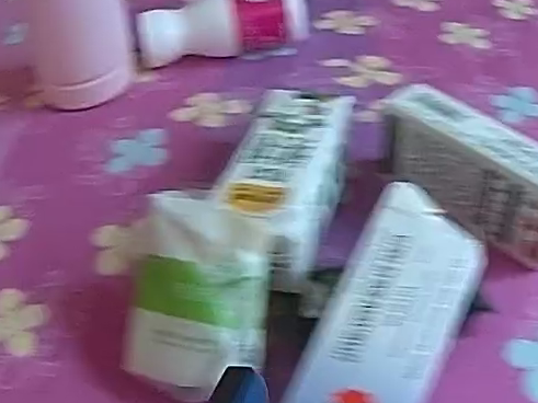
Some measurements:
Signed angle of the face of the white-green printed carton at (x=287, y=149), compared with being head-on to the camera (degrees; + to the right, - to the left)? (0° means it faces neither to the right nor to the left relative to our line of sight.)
-5
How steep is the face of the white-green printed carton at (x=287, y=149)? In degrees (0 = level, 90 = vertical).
5 deg
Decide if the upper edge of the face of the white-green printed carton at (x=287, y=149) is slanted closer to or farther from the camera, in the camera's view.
farther
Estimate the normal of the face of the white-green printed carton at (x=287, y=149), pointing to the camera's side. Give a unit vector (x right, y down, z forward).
[-0.08, -0.78, -0.62]
